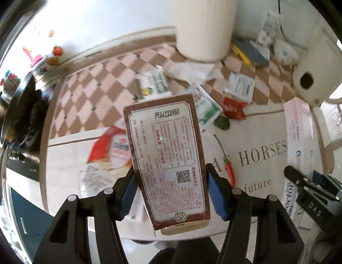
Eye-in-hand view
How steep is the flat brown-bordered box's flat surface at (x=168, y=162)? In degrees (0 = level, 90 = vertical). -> 20 degrees.
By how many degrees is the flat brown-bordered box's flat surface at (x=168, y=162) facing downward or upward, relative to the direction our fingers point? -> 16 degrees up.
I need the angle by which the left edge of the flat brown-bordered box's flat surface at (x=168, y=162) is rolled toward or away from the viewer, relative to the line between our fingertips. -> 0 degrees.
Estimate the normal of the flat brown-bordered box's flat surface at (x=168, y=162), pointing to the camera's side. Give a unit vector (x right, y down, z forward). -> [0.02, 0.00, -1.00]
